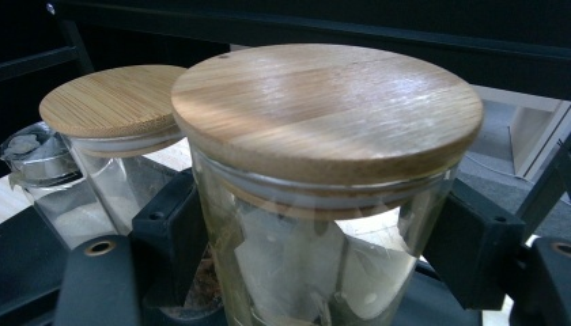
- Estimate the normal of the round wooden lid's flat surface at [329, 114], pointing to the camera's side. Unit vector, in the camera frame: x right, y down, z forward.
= (0.02, -0.78, -0.62)
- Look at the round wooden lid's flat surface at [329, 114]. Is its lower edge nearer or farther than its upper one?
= Nearer.
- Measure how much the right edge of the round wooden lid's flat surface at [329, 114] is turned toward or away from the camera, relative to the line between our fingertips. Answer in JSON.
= {"direction": "none", "degrees": 0}
